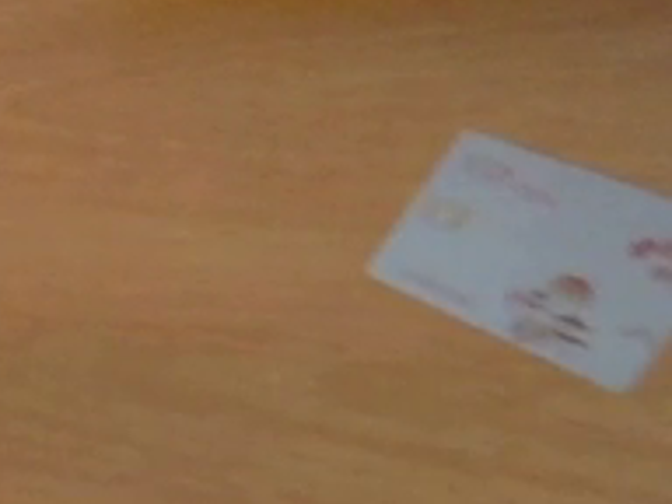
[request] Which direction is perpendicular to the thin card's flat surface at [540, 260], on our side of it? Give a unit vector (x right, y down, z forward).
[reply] [-0.45, -0.32, -0.83]
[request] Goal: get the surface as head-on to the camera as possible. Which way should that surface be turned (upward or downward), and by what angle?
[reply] Turn it 20° downward.
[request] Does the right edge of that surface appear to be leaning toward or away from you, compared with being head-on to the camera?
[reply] Toward me.
